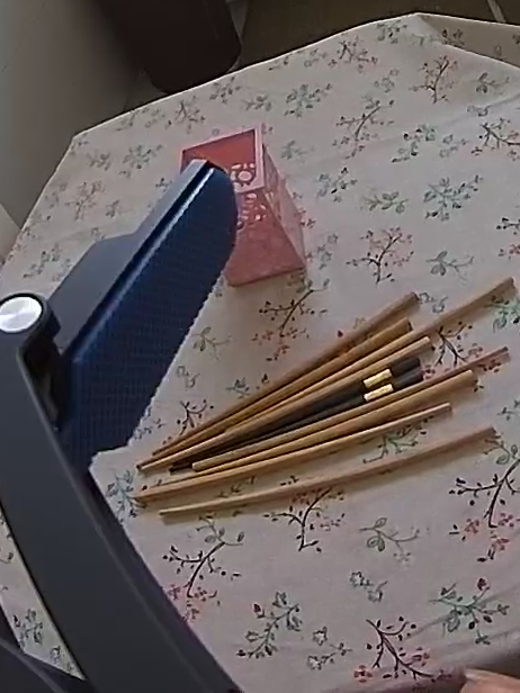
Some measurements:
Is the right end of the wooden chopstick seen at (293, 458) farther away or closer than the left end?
Closer.
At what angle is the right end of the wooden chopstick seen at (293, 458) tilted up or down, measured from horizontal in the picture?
17° up.
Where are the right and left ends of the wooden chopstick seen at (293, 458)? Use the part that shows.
(452, 402) and (131, 497)
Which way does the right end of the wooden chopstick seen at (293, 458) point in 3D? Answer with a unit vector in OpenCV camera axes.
x=0.91, y=-0.34, z=-0.24
